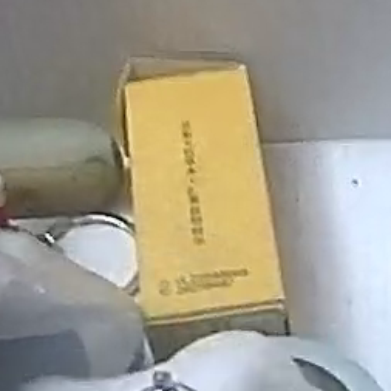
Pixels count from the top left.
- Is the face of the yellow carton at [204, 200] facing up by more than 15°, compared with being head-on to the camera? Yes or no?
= yes
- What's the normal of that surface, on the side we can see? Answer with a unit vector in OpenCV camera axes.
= x=-0.16, y=-0.61, z=-0.78
